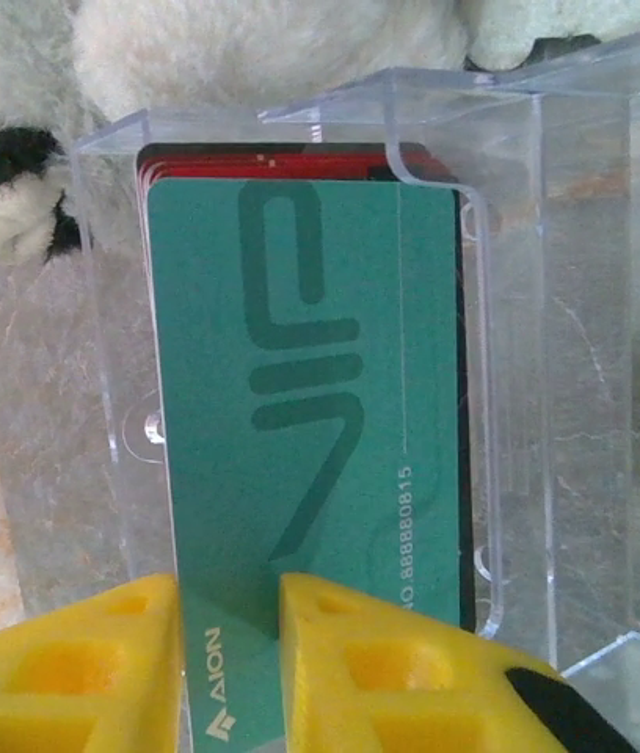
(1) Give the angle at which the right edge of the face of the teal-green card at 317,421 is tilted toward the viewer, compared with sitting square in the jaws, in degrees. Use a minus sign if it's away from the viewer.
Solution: -24
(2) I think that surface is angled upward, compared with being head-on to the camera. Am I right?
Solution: No
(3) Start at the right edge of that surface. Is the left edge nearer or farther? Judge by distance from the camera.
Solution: Nearer
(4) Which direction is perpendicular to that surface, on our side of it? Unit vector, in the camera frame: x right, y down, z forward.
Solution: x=0.53, y=0.11, z=-0.84
